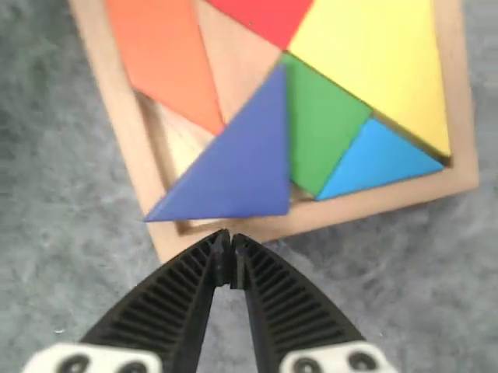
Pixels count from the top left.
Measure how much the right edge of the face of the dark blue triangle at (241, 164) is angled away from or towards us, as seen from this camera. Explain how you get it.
Normal (right, down, forward): (0.11, 0.23, -0.97)
Result: Away by 5°
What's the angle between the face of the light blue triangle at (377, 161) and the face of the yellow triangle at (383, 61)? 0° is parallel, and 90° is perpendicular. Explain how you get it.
Normal (right, down, forward): (0.06, 0.22, -0.97)
Other normal: (0.06, 0.23, -0.97)
Result: 1°
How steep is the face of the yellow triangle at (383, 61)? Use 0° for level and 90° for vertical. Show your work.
Normal (right, down, forward): (0.06, 0.23, -0.97)
Up: (0.08, 0.21, -0.98)
Result: 2°
